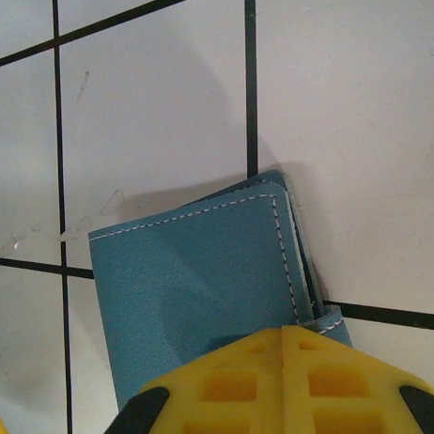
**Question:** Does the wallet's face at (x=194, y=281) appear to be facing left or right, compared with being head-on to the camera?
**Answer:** Left

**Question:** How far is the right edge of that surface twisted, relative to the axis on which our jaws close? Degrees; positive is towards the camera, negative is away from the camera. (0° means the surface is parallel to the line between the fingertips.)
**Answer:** 23

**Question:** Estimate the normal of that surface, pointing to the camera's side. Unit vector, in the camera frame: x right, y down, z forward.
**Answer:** [-0.54, 0.02, -0.84]

